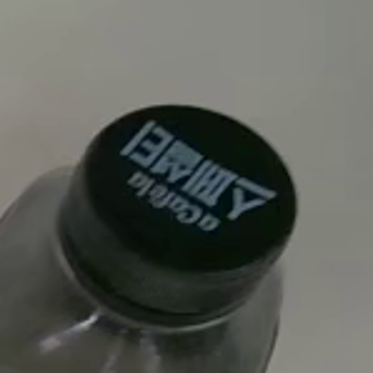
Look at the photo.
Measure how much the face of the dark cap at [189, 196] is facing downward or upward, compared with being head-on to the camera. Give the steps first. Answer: Normal (right, down, forward): x=0.30, y=-0.55, z=-0.78
Result: Up by 35 degrees
